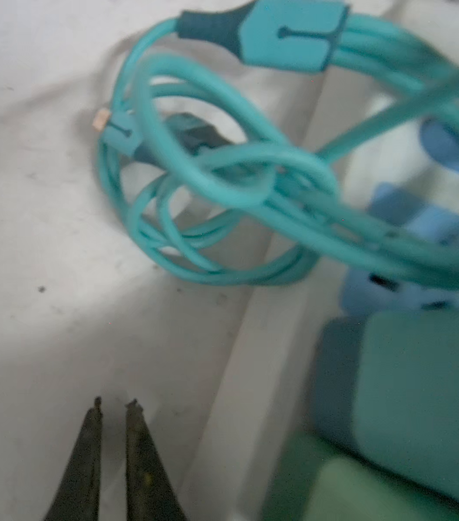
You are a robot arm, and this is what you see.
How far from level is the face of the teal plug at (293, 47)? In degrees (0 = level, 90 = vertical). 41 degrees
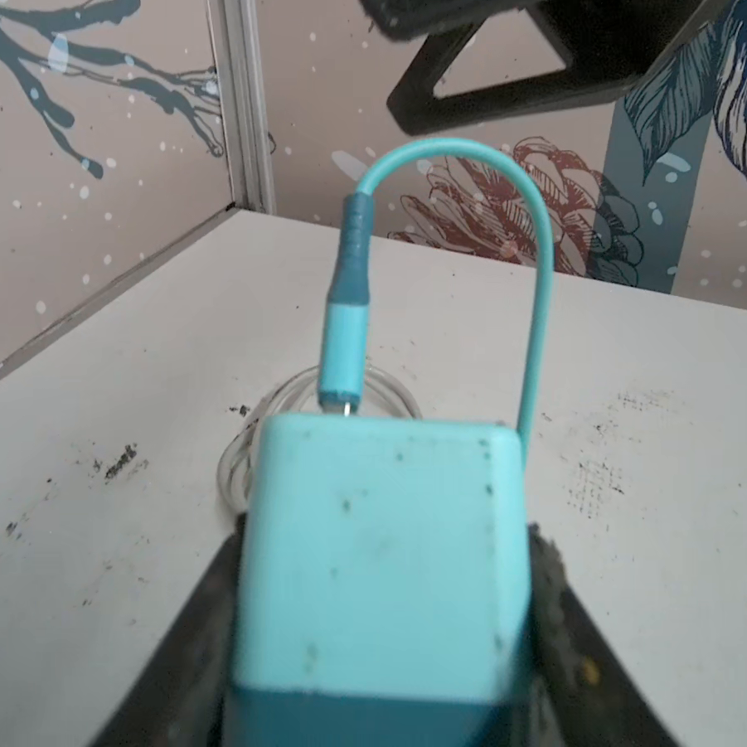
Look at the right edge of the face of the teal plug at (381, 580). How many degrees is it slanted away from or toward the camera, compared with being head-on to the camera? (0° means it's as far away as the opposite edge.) 0 degrees
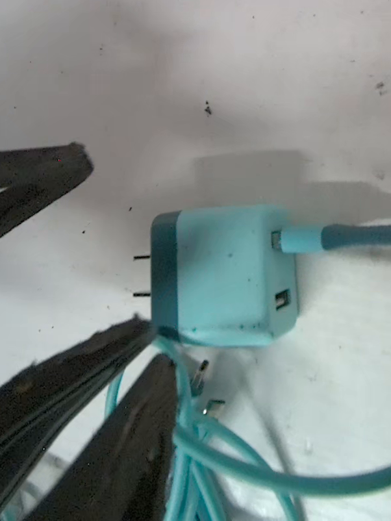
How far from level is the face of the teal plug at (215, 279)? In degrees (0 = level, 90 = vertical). 3 degrees
